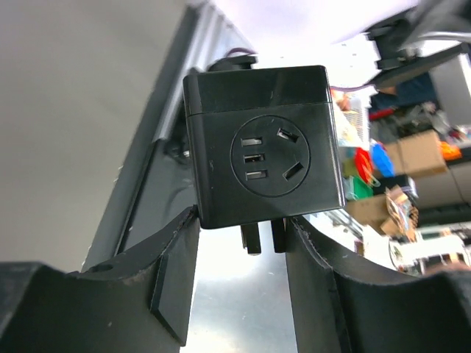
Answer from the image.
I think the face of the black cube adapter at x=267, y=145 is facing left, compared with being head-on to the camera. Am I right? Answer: No.
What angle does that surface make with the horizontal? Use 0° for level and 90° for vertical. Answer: 44 degrees.
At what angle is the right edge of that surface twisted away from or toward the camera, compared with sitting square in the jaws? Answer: Away by 9 degrees.
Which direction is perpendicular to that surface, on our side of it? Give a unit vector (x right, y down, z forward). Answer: [0.12, -0.03, -0.99]
